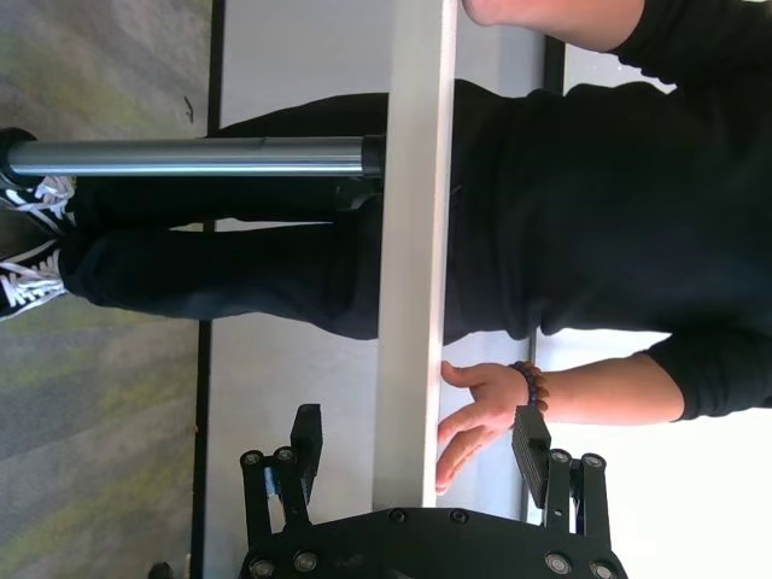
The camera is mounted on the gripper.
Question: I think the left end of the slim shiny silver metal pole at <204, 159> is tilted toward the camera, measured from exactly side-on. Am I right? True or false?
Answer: false

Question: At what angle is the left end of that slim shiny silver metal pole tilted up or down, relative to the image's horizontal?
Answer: 0 degrees

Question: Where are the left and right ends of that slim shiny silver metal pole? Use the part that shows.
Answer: <6, 160> and <362, 157>

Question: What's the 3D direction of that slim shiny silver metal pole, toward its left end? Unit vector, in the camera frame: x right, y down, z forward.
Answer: x=-0.97, y=-0.06, z=0.23

